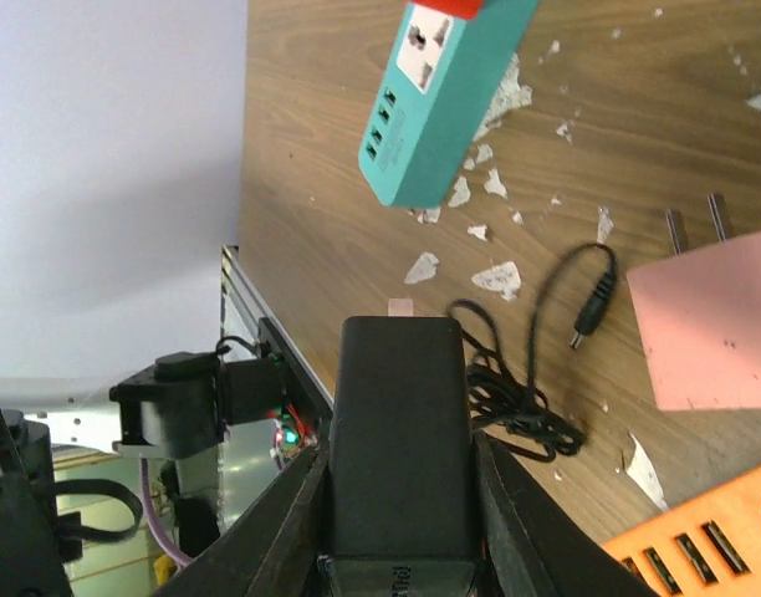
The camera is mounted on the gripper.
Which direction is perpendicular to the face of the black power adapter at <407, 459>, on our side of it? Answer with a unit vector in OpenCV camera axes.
(-0.05, -0.63, -0.77)
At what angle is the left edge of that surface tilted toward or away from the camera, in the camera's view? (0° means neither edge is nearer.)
1° away
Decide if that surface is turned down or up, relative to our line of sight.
up
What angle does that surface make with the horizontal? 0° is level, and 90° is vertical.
67°
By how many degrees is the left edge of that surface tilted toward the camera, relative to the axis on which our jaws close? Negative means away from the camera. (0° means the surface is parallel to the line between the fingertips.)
-1
